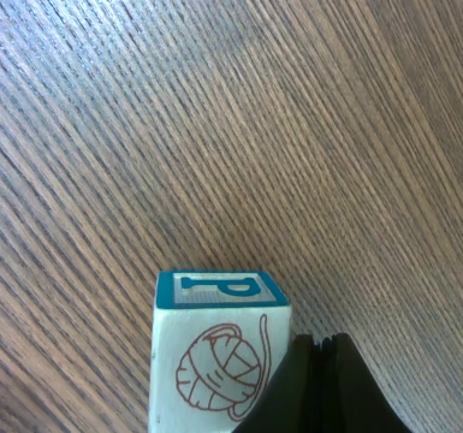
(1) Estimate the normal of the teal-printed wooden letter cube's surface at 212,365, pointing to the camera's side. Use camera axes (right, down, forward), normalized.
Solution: (0.11, 0.10, -0.99)
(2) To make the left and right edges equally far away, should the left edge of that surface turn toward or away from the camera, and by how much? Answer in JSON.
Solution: {"turn": "away", "degrees": 5}
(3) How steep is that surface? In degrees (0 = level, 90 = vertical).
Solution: 3 degrees
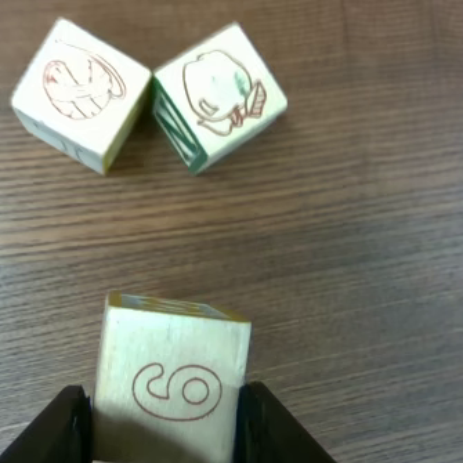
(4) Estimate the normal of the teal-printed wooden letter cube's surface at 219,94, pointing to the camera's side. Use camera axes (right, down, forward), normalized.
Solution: (0.25, -0.04, -0.97)
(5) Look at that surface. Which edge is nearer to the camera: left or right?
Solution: Left
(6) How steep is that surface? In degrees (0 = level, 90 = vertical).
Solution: 0 degrees
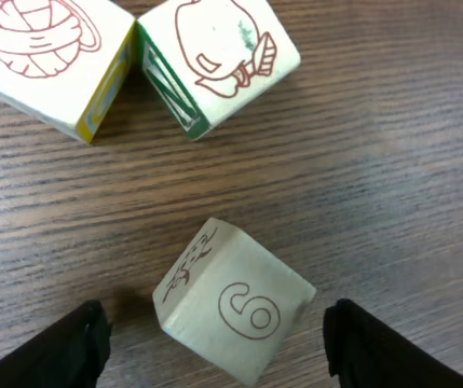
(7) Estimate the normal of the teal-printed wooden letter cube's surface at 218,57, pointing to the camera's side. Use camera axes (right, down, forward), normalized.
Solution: (0.27, 0.03, -0.96)
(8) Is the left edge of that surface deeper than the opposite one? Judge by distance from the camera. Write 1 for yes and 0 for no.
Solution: 0
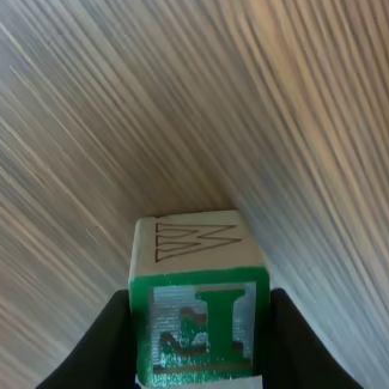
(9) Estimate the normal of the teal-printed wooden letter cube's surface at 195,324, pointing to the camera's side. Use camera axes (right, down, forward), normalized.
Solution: (0.07, 0.26, -0.96)
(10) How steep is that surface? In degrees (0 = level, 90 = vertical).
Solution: 9 degrees
